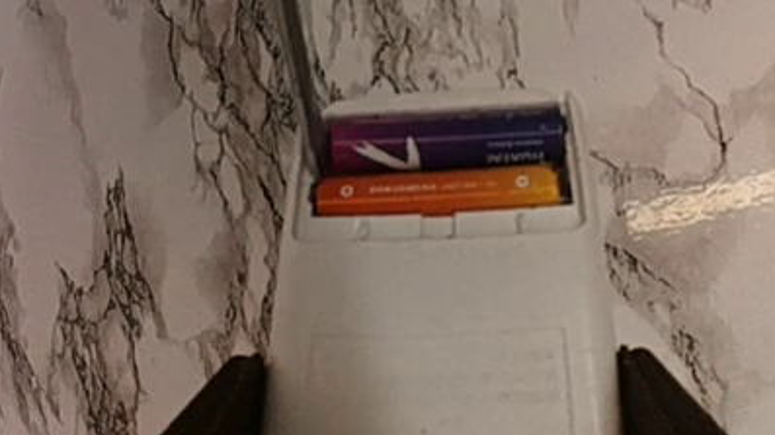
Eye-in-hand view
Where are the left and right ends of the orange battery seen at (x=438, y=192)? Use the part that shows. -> (x=316, y=196) and (x=560, y=185)
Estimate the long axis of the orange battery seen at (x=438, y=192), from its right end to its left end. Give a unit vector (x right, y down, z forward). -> x=-0.99, y=0.03, z=0.15
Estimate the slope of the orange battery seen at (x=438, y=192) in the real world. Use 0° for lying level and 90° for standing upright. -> 14°
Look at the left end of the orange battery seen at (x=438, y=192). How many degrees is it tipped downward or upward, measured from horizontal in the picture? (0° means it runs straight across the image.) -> 3° downward
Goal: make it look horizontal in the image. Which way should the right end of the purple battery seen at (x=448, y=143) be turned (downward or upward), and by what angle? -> turn it 3° downward
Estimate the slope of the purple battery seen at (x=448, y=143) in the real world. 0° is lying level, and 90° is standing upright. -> 13°
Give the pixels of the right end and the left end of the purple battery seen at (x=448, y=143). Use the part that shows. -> (x=564, y=136) and (x=331, y=148)
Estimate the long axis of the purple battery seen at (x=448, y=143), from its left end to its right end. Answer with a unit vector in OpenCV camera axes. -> x=0.99, y=-0.03, z=-0.16
